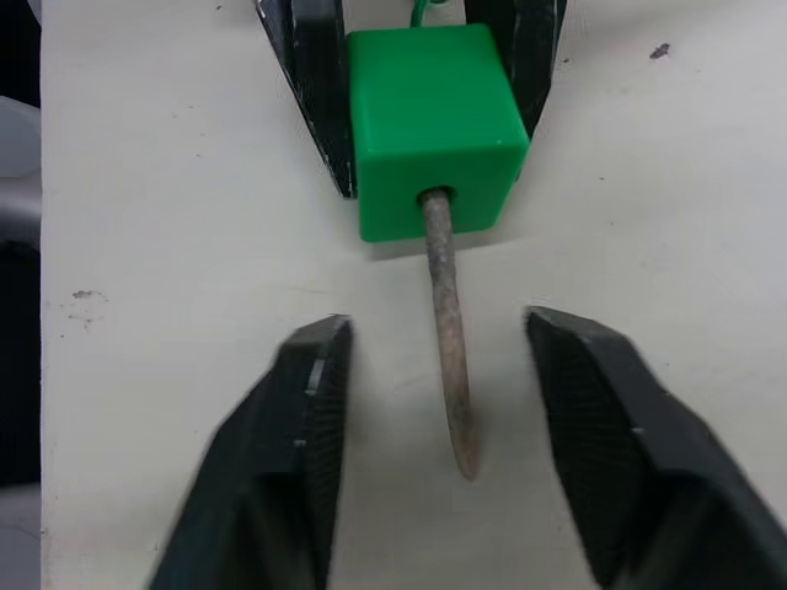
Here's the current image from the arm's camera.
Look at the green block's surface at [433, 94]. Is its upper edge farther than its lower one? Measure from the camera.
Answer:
Yes.
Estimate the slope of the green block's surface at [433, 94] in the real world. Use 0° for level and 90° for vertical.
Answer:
3°.
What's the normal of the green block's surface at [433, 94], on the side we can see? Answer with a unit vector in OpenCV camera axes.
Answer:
x=0.02, y=-0.39, z=-0.92
